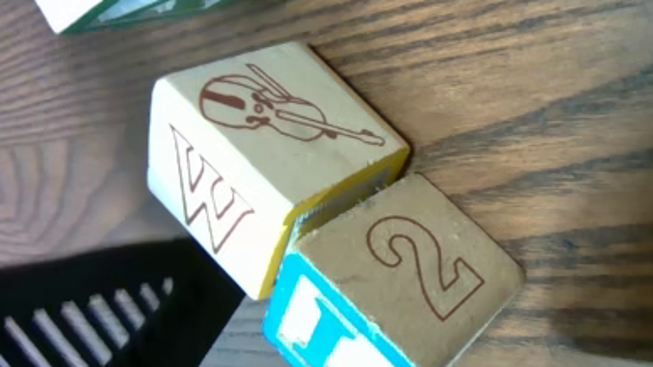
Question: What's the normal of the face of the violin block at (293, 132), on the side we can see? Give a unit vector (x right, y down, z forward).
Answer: [0.24, -0.61, -0.76]

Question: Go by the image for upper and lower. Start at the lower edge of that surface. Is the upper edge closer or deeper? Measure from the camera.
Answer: Deeper

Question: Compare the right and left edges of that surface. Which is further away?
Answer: The right edge

